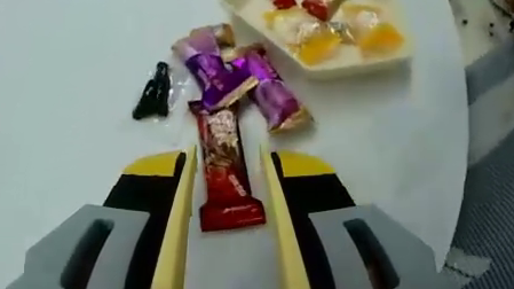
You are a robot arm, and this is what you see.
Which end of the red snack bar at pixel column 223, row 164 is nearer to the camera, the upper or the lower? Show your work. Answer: Ends: upper column 213, row 99; lower column 233, row 229
Axis, lower to upper (right, down, forward): x=-0.20, y=-0.93, z=0.30
Result: Lower
